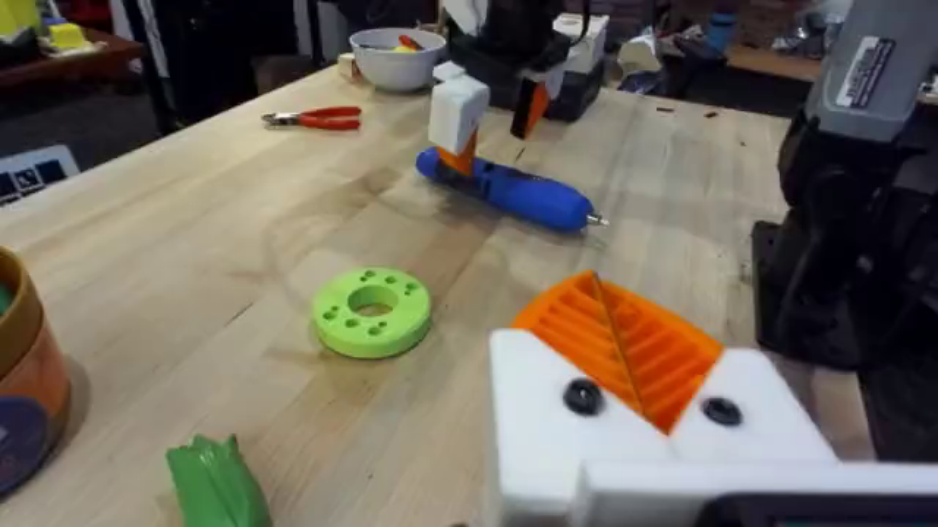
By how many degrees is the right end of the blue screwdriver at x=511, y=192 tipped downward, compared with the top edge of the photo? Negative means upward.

16

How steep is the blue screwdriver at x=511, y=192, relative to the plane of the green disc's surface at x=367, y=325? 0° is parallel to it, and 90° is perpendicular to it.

4°

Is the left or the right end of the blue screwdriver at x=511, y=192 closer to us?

The right end

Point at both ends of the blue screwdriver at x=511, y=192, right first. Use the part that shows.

x=608, y=220 and x=415, y=164

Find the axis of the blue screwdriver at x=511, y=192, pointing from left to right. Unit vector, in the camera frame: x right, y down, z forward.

(0.82, 0.31, -0.48)

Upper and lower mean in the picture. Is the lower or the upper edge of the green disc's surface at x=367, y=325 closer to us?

The lower edge

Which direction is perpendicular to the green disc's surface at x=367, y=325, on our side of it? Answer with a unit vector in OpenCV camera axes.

(0.05, -0.80, -0.60)

